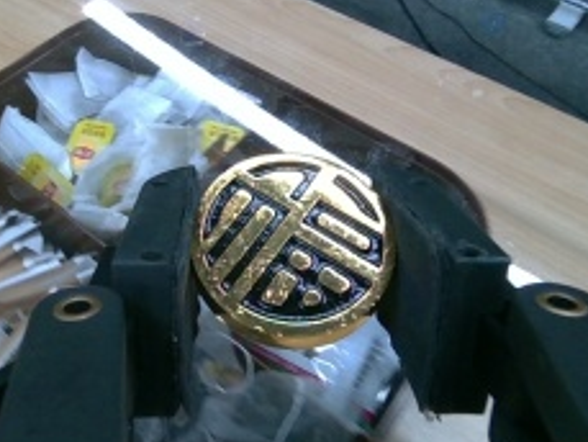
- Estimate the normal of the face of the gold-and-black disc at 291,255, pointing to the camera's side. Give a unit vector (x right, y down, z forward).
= [0.04, -0.44, -0.90]
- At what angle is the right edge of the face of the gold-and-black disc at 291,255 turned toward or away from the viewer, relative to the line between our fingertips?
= 4° toward the viewer
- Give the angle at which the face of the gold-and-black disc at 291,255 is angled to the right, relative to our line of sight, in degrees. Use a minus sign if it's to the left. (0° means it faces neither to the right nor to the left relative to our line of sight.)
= 2
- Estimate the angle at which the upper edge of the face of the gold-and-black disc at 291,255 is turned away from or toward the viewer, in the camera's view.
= 23° away from the viewer
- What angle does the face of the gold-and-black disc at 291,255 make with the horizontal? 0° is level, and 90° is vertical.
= 9°
